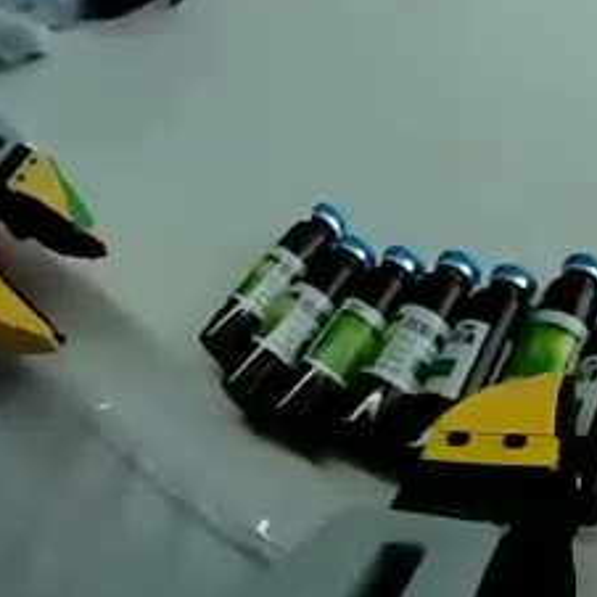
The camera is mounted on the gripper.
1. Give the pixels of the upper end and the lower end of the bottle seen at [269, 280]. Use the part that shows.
[334, 207] and [209, 355]
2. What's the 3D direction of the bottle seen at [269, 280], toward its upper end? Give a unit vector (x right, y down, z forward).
x=0.61, y=-0.71, z=0.35
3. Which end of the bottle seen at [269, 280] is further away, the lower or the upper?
the upper end
